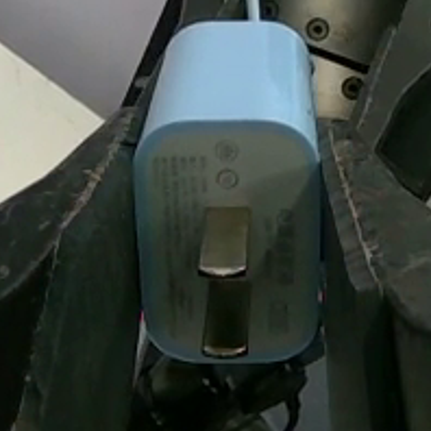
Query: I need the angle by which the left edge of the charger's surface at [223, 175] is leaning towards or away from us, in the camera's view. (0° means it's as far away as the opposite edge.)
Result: Away by 2 deg
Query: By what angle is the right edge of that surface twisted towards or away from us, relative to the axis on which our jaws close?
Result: Away by 1 deg
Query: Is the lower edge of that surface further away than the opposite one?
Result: Yes
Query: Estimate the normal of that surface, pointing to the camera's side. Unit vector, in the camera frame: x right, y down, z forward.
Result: (-0.04, 0.49, -0.87)
